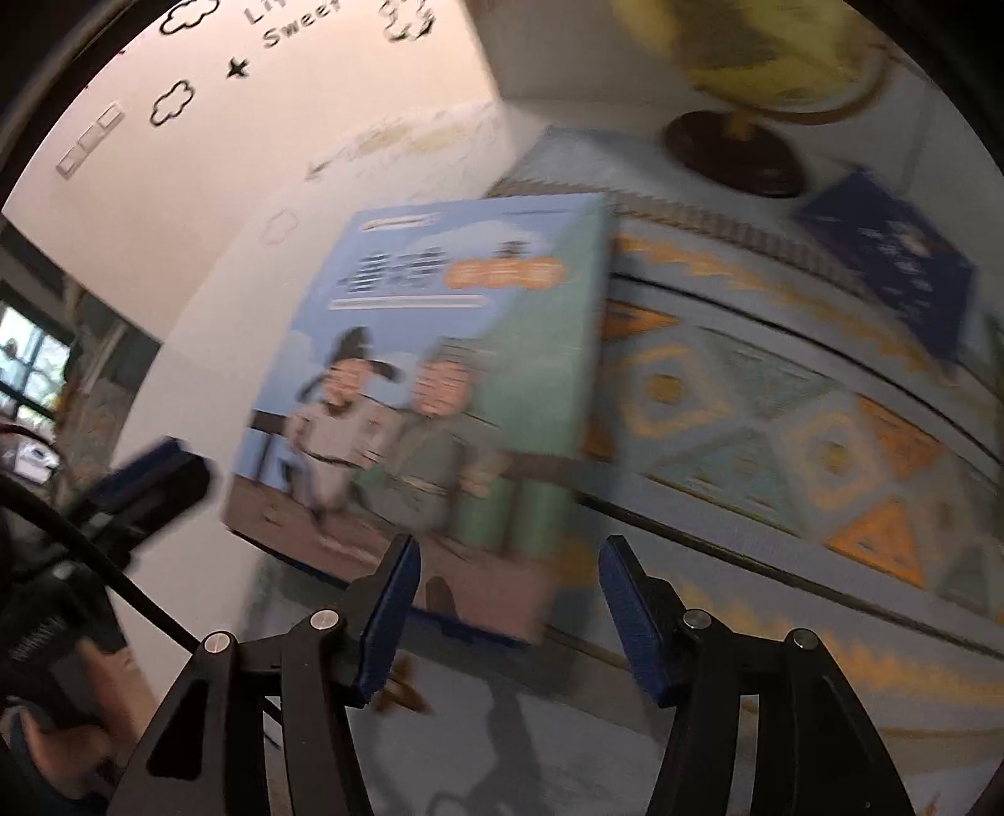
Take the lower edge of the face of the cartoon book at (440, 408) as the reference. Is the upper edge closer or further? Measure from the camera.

Further

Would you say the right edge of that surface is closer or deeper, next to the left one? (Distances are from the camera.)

Closer

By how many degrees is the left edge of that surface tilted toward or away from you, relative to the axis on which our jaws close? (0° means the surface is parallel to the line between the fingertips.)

12° away

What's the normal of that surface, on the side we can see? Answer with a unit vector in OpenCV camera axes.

x=-0.22, y=-0.37, z=-0.90

